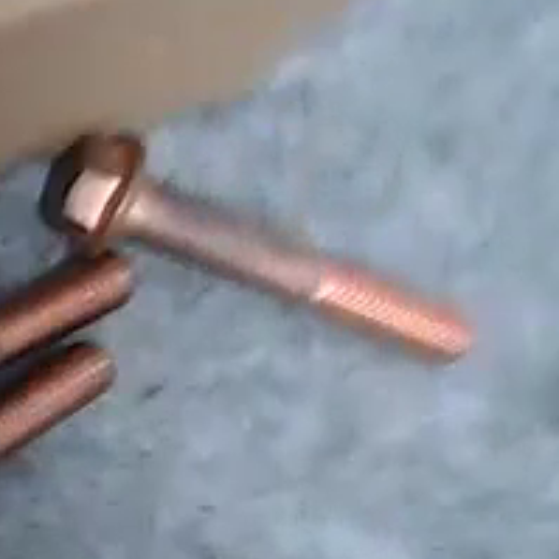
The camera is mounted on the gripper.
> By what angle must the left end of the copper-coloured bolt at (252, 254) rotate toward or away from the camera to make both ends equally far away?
turn it away from the camera by 23 degrees
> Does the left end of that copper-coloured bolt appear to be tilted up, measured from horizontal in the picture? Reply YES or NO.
YES
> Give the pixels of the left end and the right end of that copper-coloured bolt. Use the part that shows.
(51, 171) and (471, 344)
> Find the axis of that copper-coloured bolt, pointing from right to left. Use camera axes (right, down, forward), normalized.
(-0.83, -0.39, -0.40)
